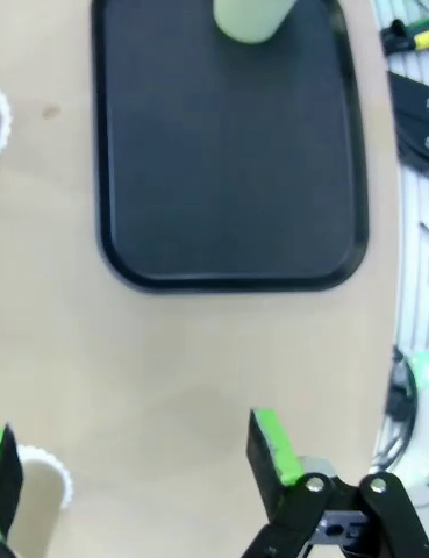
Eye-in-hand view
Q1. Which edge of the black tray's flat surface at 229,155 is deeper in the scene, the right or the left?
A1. Right.

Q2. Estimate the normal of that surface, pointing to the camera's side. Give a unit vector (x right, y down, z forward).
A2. (0.12, 0.10, -0.99)

